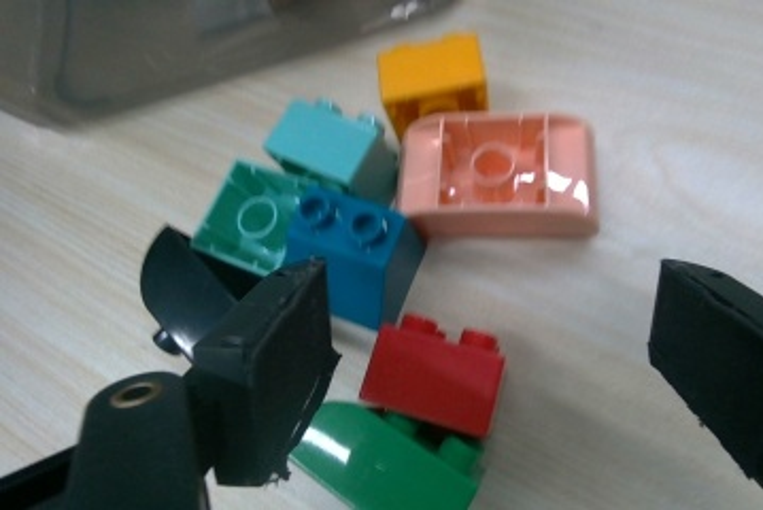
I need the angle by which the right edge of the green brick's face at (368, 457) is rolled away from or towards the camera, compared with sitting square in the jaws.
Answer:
towards by 8°
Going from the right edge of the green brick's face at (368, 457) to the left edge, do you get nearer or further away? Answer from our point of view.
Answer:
further away
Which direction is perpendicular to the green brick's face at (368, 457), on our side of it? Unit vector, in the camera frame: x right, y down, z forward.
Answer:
(-0.27, -0.32, -0.91)
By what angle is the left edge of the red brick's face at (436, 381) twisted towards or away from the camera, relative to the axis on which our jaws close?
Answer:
away by 8°
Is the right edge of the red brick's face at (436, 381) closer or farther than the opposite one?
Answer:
closer
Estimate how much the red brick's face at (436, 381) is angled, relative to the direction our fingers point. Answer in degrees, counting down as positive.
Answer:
-36
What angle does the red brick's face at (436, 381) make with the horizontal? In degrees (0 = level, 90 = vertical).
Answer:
0°
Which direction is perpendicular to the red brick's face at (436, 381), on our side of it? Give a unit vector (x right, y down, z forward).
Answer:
(-0.27, -0.30, -0.91)
